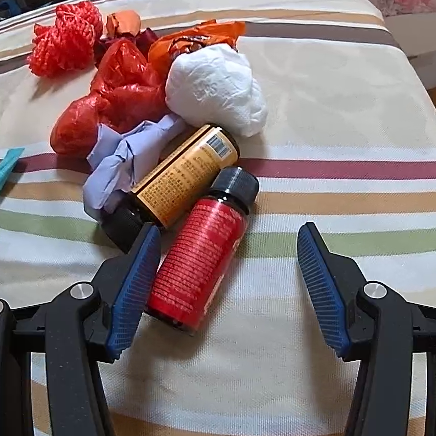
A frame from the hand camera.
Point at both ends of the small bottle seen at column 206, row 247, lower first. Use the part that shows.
column 165, row 322 and column 246, row 171
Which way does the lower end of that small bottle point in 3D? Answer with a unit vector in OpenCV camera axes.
[-0.43, 0.82, -0.38]
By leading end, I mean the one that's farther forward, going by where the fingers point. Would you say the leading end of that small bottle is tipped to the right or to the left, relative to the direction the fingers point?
to the right
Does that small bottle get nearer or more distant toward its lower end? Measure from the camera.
nearer
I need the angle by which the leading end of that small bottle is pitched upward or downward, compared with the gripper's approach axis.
upward by 38°
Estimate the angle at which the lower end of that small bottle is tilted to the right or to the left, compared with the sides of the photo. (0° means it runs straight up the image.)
to the left by 28°
